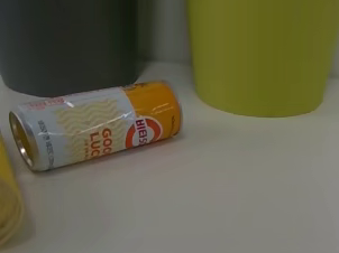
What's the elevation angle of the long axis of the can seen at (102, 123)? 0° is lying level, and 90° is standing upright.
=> 1 degree
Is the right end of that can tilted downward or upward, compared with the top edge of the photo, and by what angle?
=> upward by 13 degrees
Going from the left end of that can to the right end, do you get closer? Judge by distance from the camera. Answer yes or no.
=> no
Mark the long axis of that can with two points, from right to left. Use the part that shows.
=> (180, 106) and (16, 143)
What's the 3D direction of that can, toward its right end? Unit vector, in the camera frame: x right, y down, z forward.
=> [0.86, -0.23, 0.45]
